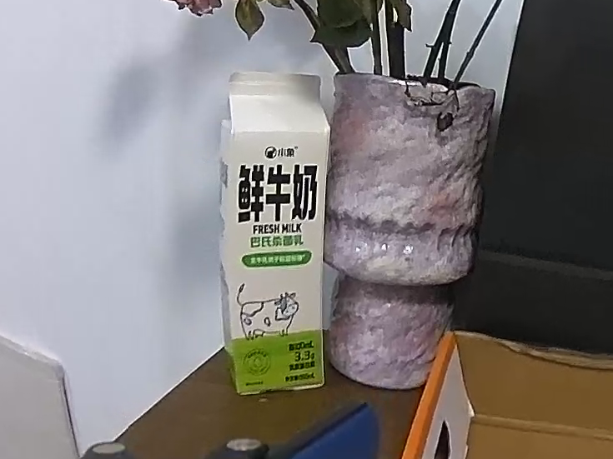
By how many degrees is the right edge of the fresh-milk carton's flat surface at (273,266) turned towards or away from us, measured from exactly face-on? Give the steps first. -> Normal (right, down, forward): (0.22, 0.25, -0.94)
Result: 10° away
